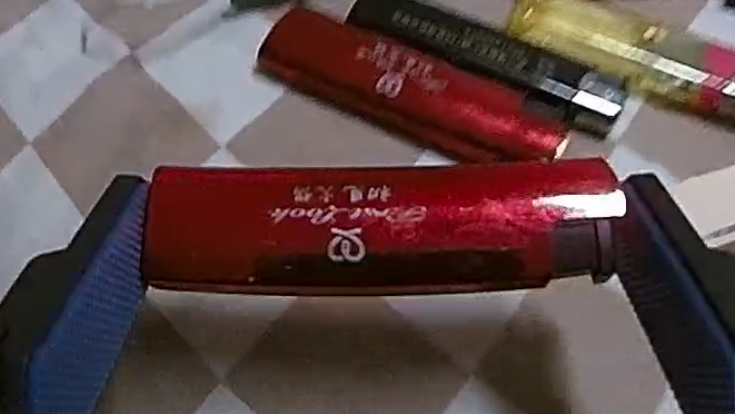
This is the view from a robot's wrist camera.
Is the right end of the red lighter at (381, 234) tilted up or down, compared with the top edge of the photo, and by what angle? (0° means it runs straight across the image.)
Up by 1 deg.
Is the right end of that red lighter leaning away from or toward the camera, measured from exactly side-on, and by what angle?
0 deg.
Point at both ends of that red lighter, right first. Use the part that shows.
(627, 221) and (136, 227)
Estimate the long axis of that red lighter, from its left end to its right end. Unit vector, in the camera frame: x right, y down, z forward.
(1.00, -0.01, -0.01)
